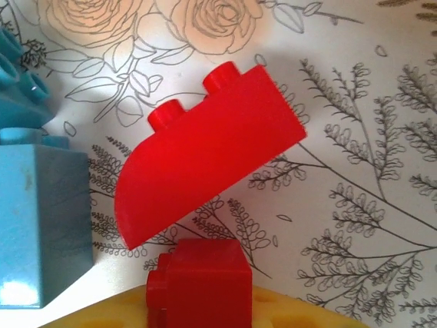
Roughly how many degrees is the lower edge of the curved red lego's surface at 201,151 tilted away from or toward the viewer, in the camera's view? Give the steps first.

Normal (right, down, forward): [0.04, -0.04, -1.00]
Result: Toward by 5 degrees.

